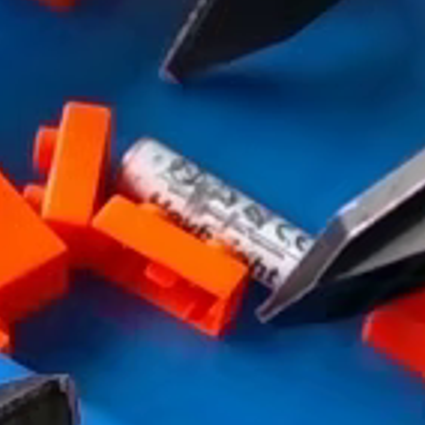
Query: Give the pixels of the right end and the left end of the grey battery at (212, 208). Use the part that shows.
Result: (299, 260) and (123, 154)
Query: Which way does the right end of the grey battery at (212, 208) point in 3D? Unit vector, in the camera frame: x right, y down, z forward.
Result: x=0.83, y=0.50, z=-0.23
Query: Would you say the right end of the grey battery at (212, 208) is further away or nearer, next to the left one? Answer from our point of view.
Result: nearer
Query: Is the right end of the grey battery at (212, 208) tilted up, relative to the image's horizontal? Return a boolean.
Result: false
